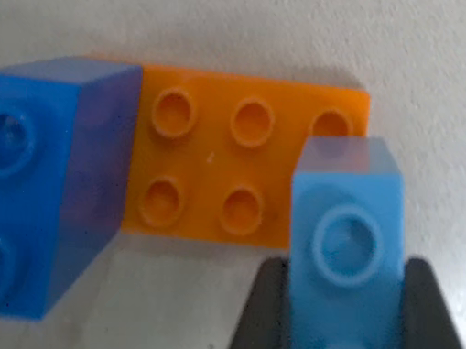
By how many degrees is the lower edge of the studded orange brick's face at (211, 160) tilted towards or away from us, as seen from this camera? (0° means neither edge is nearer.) 10° away.
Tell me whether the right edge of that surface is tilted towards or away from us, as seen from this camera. Towards.
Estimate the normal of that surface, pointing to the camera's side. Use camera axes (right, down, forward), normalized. x=-0.21, y=0.19, z=-0.96
